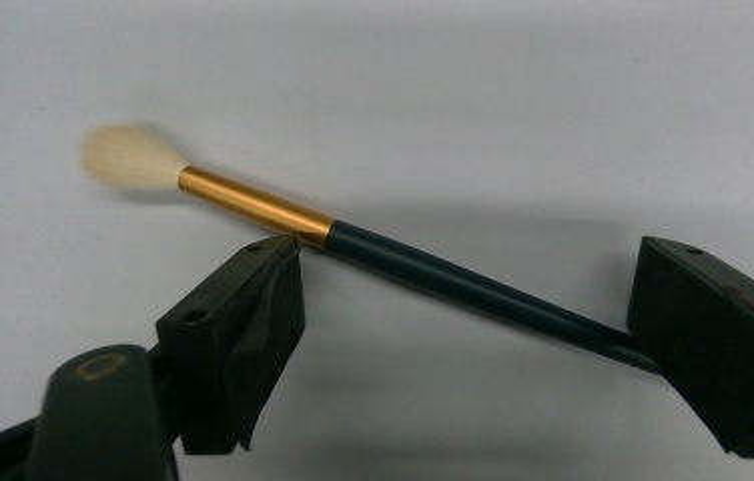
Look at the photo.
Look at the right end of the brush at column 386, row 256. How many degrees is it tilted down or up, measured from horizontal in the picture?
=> Down by 21°.
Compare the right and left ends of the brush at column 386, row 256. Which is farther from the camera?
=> The left end.
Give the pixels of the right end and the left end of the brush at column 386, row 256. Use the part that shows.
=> column 659, row 364 and column 85, row 138
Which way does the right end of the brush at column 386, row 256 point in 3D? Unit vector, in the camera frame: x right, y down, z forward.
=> [0.92, 0.36, -0.13]
